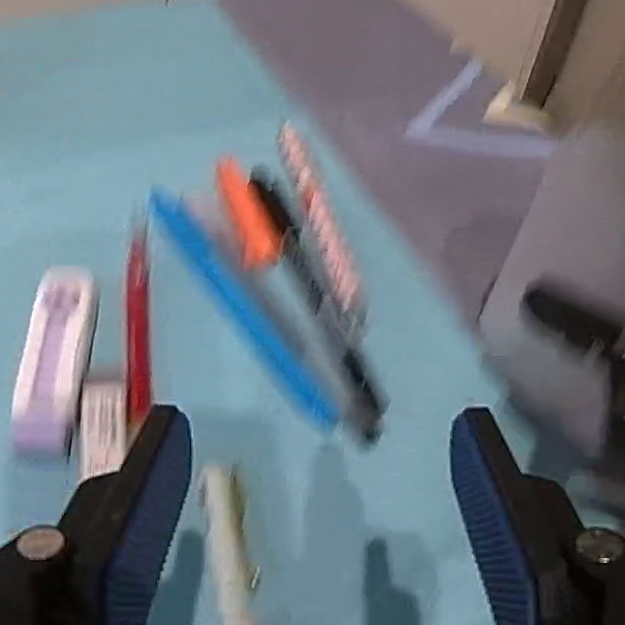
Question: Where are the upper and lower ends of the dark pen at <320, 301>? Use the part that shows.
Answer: <256, 169> and <386, 432>

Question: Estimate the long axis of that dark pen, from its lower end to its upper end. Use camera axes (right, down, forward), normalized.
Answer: (-0.37, -0.78, 0.50)

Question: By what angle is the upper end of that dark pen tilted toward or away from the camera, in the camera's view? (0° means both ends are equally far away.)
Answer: 33 degrees away

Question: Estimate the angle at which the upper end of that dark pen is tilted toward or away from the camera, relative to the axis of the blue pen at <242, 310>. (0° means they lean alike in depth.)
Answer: 4 degrees away

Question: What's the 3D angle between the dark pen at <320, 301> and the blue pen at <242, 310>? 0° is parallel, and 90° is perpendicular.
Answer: 13 degrees

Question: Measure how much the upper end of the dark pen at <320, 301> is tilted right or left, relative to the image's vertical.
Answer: 26 degrees left

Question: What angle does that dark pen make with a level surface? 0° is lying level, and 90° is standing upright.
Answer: 3 degrees

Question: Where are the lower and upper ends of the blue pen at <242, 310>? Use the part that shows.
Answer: <334, 427> and <154, 191>

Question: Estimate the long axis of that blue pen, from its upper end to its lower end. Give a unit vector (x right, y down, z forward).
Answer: (0.58, 0.69, -0.44)

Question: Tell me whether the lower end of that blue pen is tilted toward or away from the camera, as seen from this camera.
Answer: toward

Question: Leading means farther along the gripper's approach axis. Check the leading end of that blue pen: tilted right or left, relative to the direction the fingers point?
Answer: left

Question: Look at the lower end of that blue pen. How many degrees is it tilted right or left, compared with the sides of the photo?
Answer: 37 degrees right

